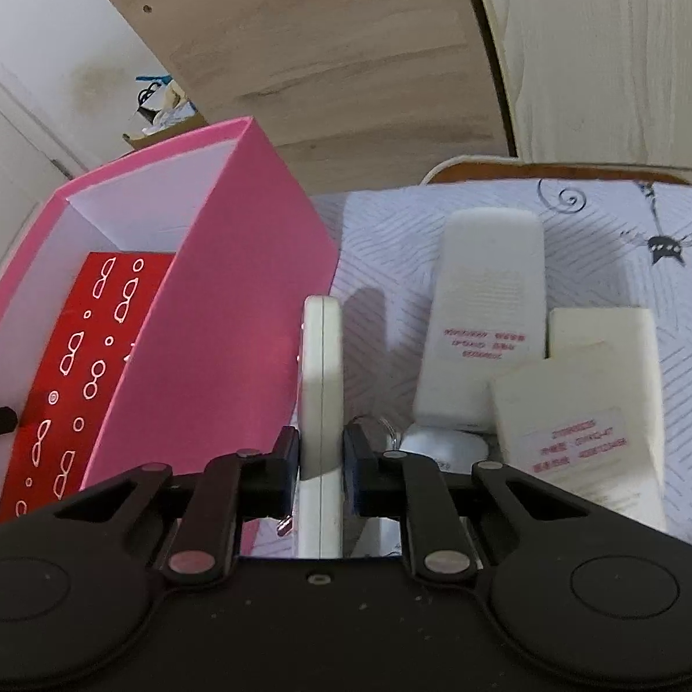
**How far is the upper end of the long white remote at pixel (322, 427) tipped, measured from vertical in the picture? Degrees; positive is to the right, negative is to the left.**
0

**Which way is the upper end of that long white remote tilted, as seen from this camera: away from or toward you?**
away

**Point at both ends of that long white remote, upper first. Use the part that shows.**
(322, 295) and (320, 558)

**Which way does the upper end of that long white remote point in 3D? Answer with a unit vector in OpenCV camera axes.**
[-0.02, -0.88, 0.47]

